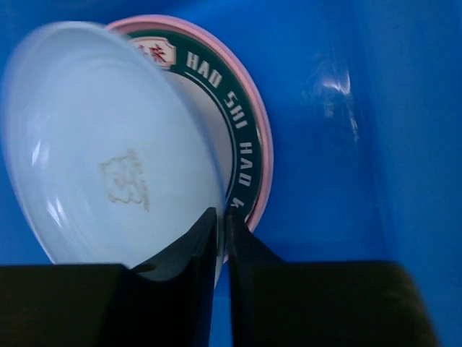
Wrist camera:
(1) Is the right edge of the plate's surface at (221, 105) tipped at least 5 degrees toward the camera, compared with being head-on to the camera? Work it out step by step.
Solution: Normal (right, down, forward): x=-0.25, y=0.19, z=-0.95
Result: yep
